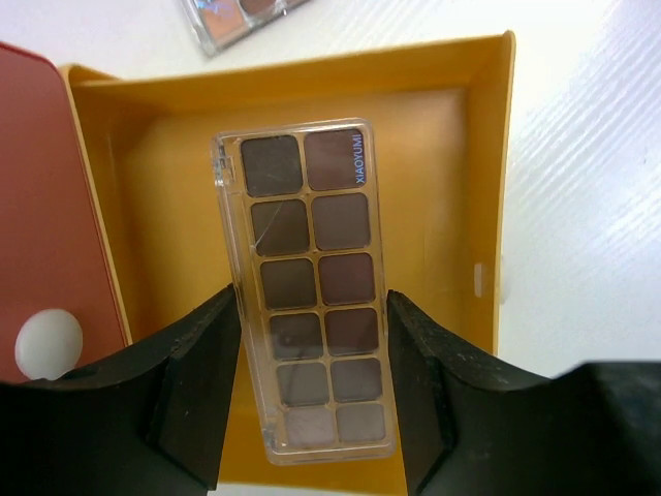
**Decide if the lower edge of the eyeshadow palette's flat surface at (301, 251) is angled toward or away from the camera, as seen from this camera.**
away from the camera

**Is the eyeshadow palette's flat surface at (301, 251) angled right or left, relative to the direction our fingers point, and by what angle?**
left by 1 degree

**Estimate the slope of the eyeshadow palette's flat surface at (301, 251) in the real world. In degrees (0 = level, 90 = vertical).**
9 degrees

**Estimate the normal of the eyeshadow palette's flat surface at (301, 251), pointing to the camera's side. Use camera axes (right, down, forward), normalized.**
x=-0.02, y=0.23, z=-0.97

